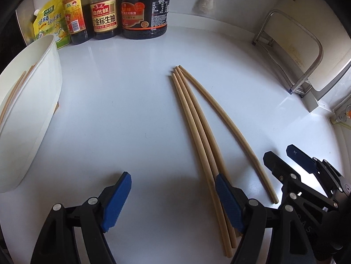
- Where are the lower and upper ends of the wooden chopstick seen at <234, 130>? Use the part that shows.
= <277, 203> and <179, 65>
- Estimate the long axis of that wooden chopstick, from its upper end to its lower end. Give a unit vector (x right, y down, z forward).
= (0.53, 0.80, -0.29)
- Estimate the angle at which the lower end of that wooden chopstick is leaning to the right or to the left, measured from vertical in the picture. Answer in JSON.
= {"direction": "right", "degrees": 35}
